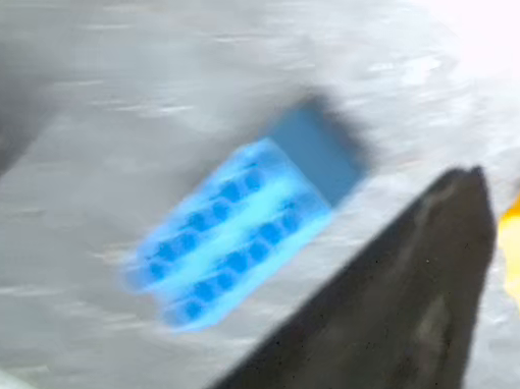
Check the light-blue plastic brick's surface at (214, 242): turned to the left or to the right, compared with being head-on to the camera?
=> left
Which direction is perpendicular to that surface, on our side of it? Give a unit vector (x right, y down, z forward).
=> (-0.54, 0.53, -0.66)
